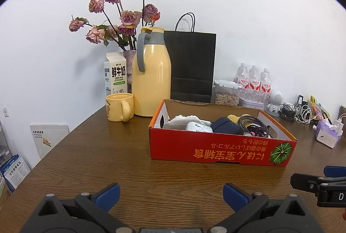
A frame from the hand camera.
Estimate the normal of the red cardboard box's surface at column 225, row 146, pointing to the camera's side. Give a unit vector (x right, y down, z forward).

[-0.06, 0.38, -0.92]

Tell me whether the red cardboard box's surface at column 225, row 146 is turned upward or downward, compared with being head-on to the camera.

Downward.

